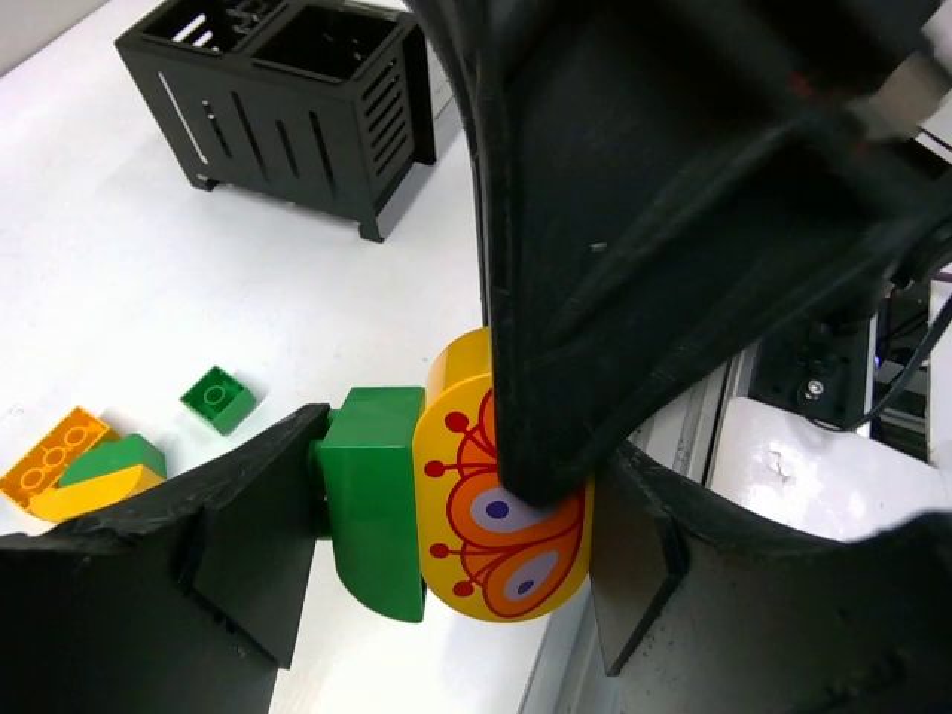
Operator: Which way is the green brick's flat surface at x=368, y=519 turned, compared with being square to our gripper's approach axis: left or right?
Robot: left
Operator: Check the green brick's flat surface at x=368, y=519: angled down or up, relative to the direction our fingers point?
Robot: up
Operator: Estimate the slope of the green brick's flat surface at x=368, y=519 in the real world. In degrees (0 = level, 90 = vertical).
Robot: 45°
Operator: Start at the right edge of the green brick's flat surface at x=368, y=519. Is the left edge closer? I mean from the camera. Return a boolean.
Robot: false
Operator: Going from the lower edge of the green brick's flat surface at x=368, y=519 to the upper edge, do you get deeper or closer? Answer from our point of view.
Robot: closer
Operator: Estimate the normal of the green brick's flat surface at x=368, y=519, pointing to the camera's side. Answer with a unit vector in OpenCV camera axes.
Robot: [-0.16, 0.22, -0.96]
